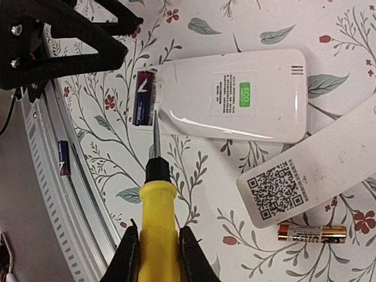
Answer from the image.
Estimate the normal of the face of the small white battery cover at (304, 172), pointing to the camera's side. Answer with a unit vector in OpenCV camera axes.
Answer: (-0.50, -0.02, -0.86)
